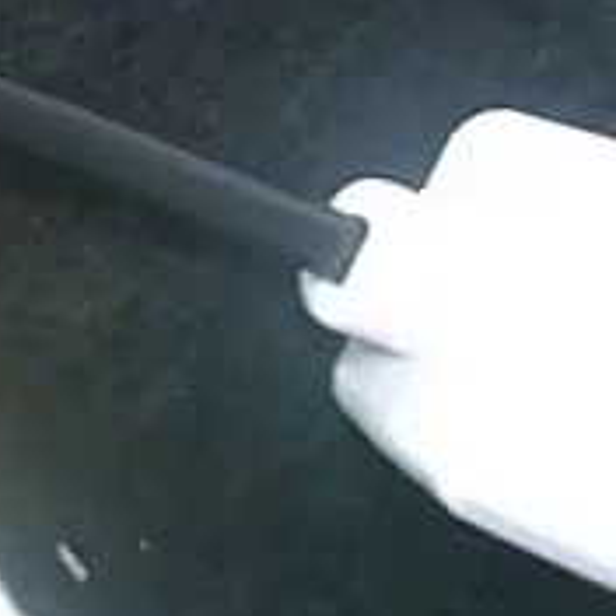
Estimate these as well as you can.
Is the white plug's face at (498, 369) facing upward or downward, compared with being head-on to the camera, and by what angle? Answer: down by 12 deg
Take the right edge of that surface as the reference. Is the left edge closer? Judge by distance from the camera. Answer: no
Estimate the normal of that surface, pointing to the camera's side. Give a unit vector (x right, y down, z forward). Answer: (-0.49, 0.17, -0.86)
